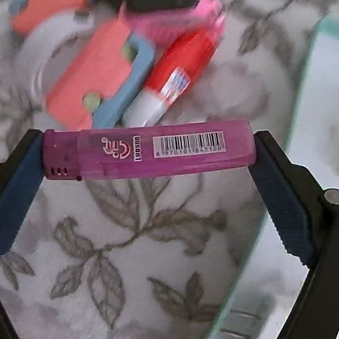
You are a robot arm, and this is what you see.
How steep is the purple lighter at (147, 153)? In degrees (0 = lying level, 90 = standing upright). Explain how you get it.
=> Ends: right (253, 141); left (40, 156)
Axis, left to right (right, down, forward): (0.99, -0.09, 0.08)
Up: (-0.02, -0.20, -0.98)
Result: 5°
